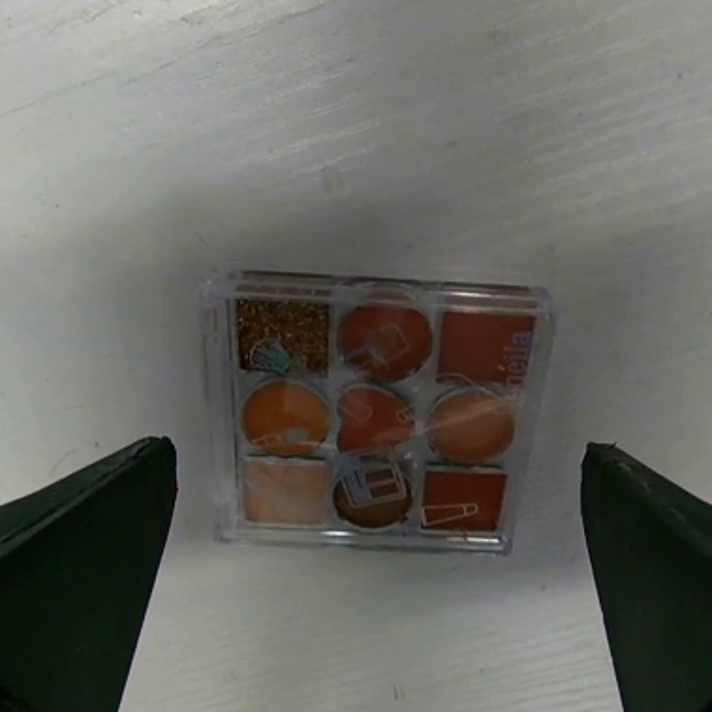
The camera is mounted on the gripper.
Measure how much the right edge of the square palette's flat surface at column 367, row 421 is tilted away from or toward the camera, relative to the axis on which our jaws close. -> 4 degrees toward the camera
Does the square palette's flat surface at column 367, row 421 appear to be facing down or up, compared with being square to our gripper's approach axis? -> Up
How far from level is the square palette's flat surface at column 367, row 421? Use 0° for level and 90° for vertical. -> 5 degrees
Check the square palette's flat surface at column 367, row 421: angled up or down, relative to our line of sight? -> Down
